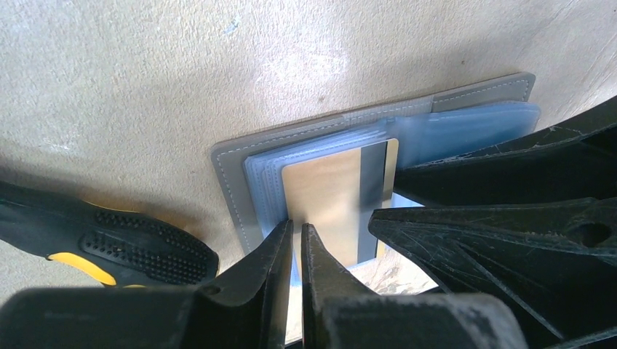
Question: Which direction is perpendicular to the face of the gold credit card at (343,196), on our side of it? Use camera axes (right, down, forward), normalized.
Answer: (0.29, 0.56, -0.78)

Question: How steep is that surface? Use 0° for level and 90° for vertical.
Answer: 2°

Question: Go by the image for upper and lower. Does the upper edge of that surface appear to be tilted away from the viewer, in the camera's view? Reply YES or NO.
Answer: NO

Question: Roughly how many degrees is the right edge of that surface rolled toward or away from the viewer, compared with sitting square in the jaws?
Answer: away by 17°

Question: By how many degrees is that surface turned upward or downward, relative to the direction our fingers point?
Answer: up by 12°

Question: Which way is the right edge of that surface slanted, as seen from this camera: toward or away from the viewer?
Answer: away

